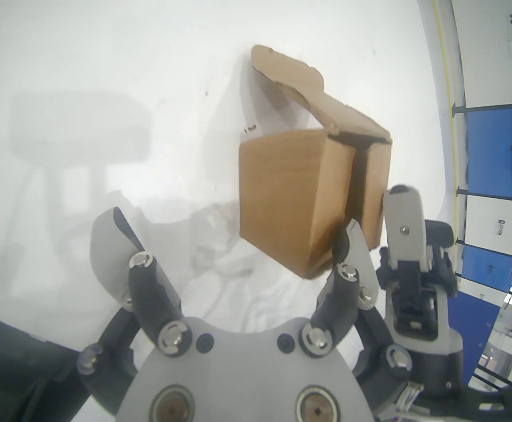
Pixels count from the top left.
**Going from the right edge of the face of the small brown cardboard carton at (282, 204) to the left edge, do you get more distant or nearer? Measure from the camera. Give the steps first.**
Normal (right, down, forward): x=-0.80, y=0.12, z=-0.58
Result: more distant

